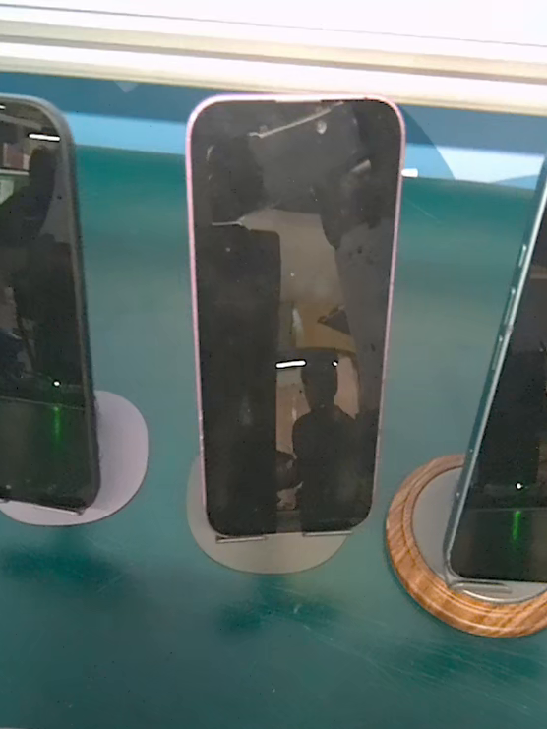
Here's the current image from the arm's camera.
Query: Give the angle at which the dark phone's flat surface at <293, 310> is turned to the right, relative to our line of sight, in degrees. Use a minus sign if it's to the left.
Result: 9
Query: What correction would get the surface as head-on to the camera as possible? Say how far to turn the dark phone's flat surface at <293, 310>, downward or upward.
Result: Turn it upward by 13 degrees.
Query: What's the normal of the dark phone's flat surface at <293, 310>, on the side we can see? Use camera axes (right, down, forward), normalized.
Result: (0.13, 0.28, -0.95)
